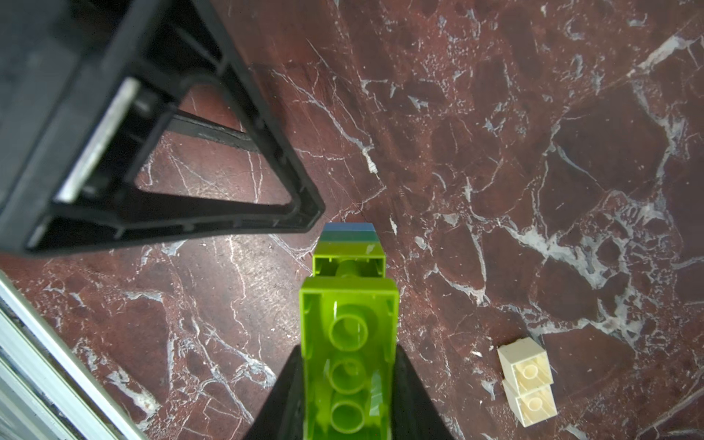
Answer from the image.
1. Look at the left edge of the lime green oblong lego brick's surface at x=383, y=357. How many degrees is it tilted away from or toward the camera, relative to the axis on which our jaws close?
3° away from the camera
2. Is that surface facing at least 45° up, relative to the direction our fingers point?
no
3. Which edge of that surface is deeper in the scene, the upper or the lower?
the lower edge
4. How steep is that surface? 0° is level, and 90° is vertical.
8°
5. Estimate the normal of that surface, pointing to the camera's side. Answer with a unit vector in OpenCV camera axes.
[-0.04, 0.09, -0.99]
